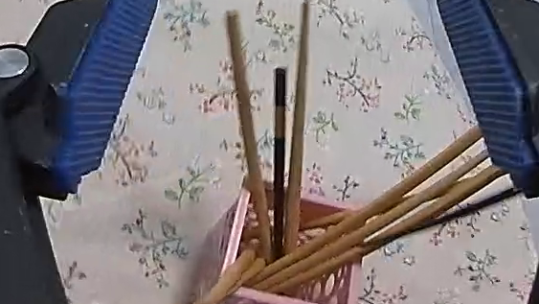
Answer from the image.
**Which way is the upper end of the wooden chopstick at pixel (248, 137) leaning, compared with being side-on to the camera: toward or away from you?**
toward

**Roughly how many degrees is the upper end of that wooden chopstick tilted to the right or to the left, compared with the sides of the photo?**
left by 9°

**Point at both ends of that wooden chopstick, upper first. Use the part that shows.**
(231, 10) and (269, 261)

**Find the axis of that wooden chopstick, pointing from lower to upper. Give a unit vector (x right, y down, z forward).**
(-0.10, -0.82, -0.57)

